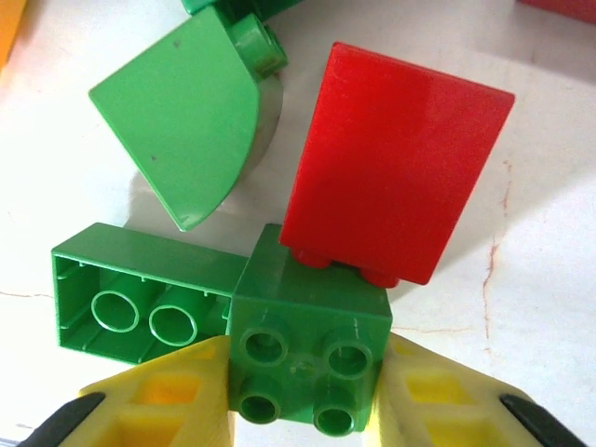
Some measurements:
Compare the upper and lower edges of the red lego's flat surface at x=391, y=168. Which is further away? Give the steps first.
Normal (right, down, forward): [-0.12, 0.39, -0.91]
Result: Lower.
